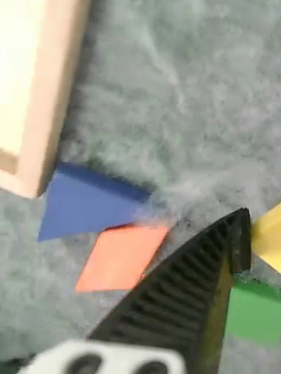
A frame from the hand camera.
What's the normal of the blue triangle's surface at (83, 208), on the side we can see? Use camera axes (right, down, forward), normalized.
[-0.33, 0.62, -0.72]
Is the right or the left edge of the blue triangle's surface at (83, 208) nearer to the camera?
Right.
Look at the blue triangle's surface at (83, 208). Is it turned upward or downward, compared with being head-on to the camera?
Down.
